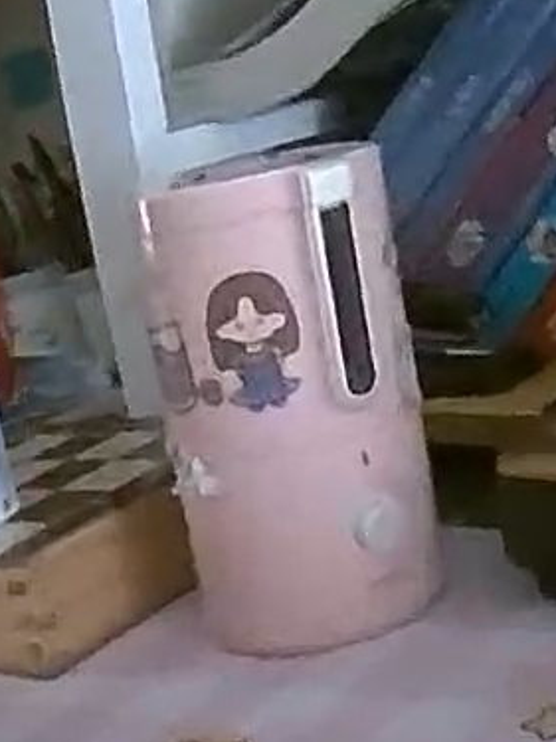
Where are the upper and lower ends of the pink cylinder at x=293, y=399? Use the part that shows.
x=268, y=152 and x=327, y=649
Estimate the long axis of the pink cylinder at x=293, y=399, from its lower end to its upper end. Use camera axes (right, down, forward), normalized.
(-0.14, -0.97, -0.21)
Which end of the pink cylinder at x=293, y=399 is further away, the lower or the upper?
lower
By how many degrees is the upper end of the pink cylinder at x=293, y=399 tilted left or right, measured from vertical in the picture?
7° left
